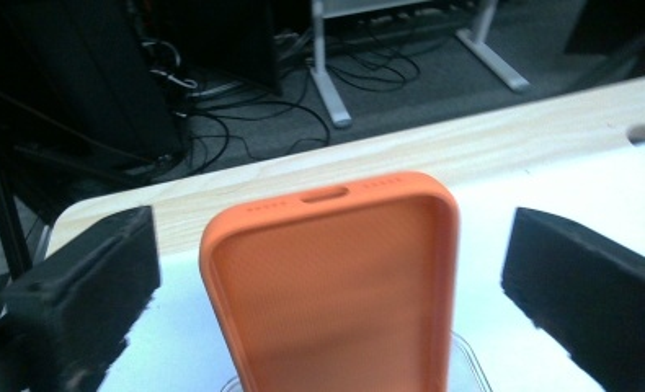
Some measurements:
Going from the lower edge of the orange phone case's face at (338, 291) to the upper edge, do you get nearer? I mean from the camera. yep
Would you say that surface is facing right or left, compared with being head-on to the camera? right
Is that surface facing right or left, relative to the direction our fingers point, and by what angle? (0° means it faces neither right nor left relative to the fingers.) right by 6°
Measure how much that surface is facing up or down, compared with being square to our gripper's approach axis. down by 7°
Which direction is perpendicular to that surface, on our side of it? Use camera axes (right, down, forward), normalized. [0.16, 0.43, -0.89]
